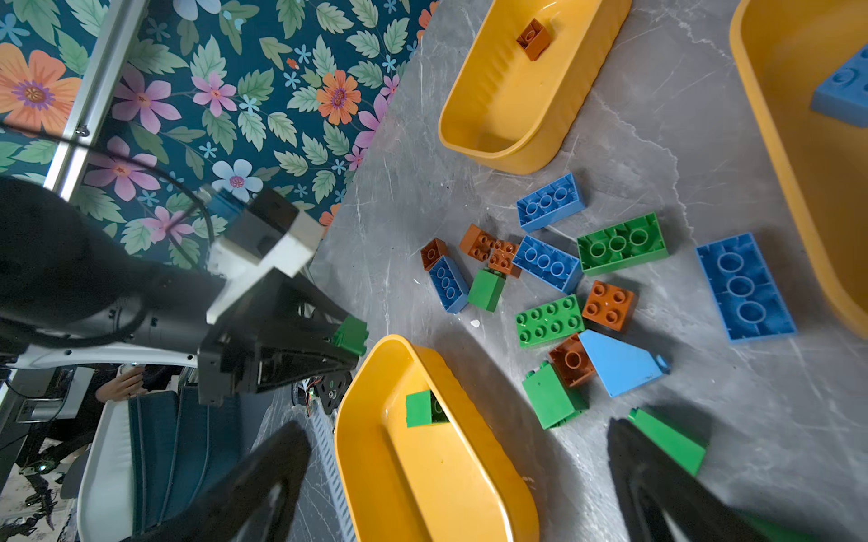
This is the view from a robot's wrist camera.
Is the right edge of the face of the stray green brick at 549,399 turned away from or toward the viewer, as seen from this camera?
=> toward
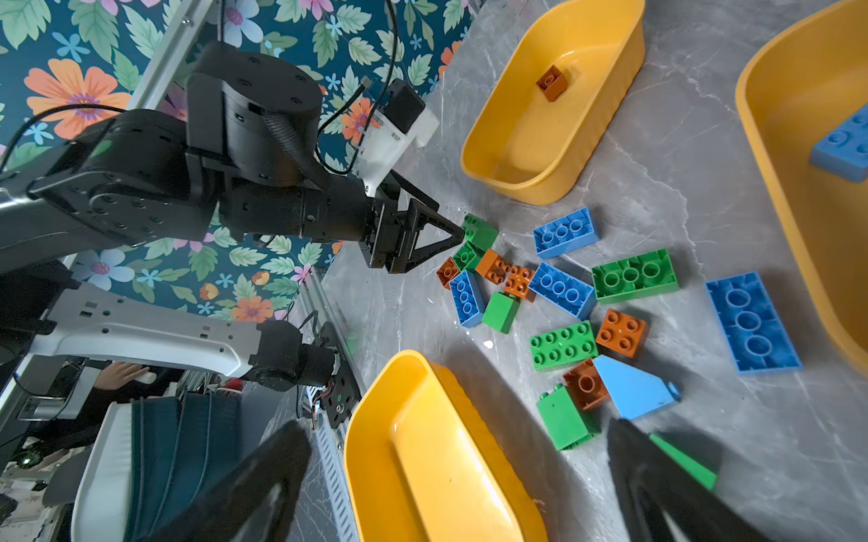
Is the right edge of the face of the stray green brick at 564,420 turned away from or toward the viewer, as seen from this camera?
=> toward
